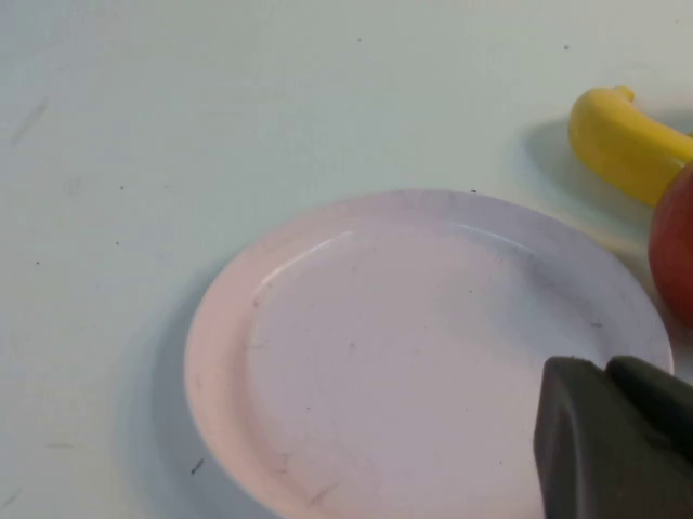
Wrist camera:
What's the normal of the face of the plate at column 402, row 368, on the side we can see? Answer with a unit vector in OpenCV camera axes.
x=-0.06, y=-0.70, z=-0.71
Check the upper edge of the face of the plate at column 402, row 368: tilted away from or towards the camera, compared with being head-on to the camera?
Away.
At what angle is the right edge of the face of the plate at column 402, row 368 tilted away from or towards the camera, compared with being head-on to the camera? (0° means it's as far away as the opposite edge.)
0 degrees.
